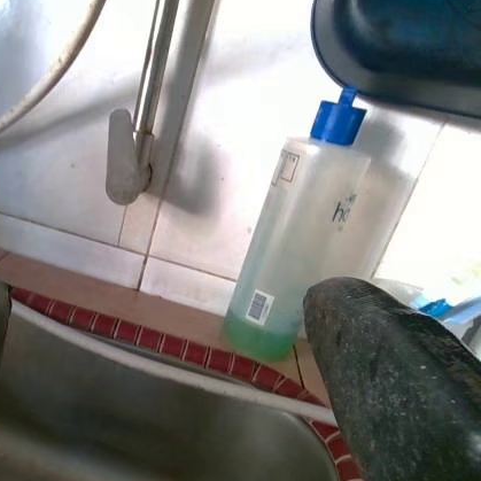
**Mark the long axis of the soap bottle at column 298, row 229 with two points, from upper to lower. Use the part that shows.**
column 352, row 88 and column 249, row 356

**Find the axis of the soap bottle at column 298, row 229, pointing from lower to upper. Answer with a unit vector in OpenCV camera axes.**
x=0.31, y=-0.93, z=-0.20

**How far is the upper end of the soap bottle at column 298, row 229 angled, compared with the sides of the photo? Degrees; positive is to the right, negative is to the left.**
21

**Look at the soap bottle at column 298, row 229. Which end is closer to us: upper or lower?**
The upper end.

